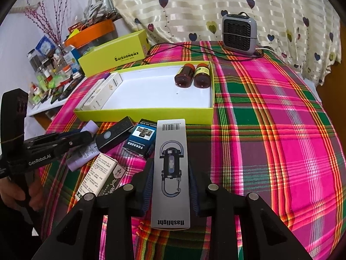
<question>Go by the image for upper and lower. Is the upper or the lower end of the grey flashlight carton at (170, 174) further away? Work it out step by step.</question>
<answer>Ends: upper (171, 119); lower (170, 229)
Axis, lower to upper (right, down, forward): x=0.01, y=-0.80, z=0.60
Result: Upper</answer>
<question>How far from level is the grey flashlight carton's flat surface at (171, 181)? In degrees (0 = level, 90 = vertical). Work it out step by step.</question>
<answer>Normal (right, down, forward): x=-0.08, y=-0.60, z=-0.79
Up: x=-0.17, y=-0.61, z=-0.77
Result: 5°</answer>
